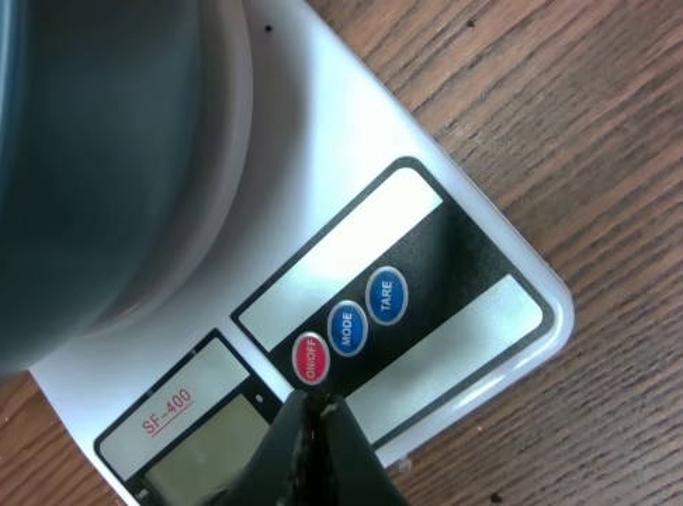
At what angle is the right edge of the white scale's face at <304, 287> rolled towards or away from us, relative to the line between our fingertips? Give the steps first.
Normal (right, down, forward): [-0.23, 0.13, -0.97]
Line between the fingertips: [1.00, 0.01, 0.04]
Result: Towards by 15°.
